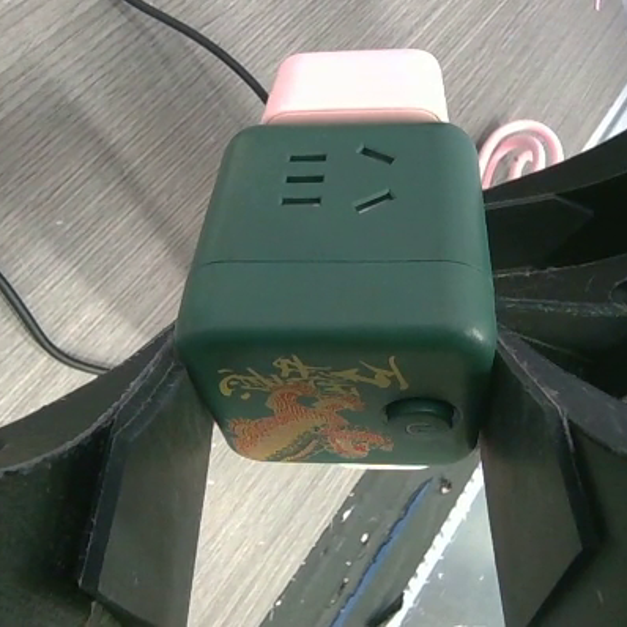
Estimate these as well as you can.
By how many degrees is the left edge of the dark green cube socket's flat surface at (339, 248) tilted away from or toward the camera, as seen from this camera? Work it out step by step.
Normal (right, down, forward): x=-0.09, y=-0.57, z=-0.82
Result: away by 5°
